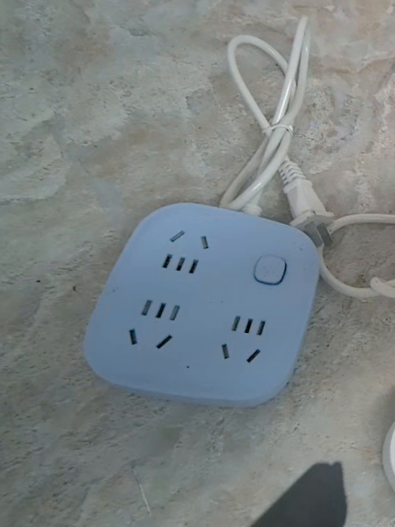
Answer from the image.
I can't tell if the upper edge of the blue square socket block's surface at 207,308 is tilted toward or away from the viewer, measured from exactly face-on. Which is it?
away
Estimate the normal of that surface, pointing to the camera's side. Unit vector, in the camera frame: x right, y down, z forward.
x=-0.13, y=-0.36, z=-0.92
